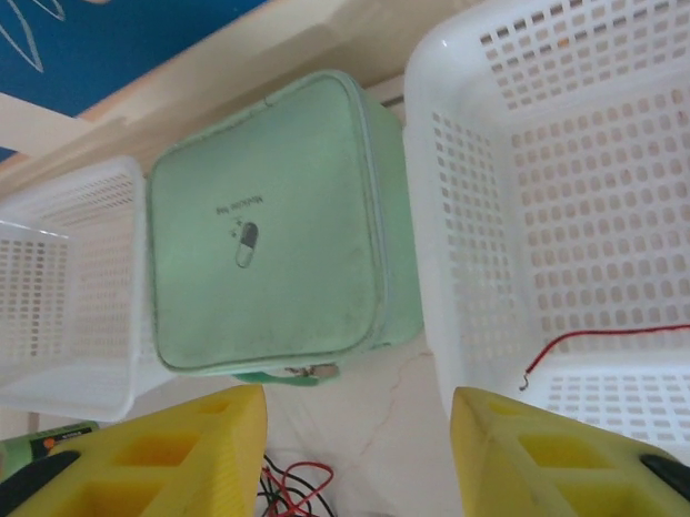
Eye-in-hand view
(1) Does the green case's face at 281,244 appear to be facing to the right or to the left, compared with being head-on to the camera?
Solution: to the left
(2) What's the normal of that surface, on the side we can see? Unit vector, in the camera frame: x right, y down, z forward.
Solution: x=-0.54, y=-0.07, z=-0.84
